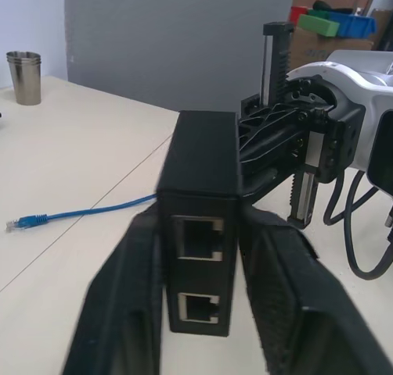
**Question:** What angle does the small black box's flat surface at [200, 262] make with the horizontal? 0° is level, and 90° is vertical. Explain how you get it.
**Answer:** Normal (right, down, forward): x=-0.03, y=0.48, z=-0.88
Up: x=0.18, y=-0.82, z=-0.54
Result: 86°.

